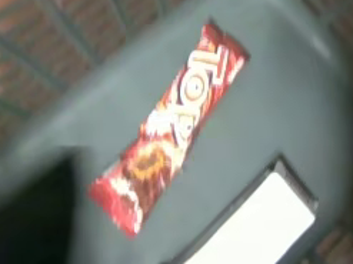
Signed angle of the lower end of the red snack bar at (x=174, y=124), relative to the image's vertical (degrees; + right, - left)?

-34

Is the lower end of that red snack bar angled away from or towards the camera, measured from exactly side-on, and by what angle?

2° towards

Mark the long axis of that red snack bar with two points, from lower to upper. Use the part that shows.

(x=108, y=221) and (x=232, y=37)

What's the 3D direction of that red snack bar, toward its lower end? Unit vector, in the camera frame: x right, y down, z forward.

x=-0.56, y=0.83, z=-0.03

